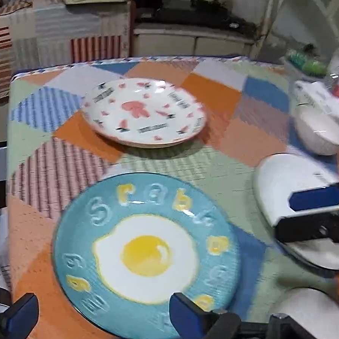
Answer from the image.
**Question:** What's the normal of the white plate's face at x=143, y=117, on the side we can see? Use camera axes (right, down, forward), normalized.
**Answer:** (0.18, -0.68, -0.71)

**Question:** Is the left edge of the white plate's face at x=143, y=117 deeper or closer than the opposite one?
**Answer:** closer

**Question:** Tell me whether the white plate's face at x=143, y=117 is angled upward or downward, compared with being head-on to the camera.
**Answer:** upward

